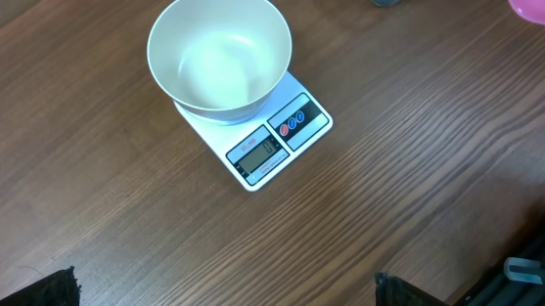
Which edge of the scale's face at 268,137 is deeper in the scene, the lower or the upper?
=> Upper.
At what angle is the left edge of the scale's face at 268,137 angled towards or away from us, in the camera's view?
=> Towards by 7°.
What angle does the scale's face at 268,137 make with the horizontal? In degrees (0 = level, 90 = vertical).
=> 5°.
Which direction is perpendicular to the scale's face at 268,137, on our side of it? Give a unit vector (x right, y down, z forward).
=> x=0.13, y=-0.24, z=-0.96
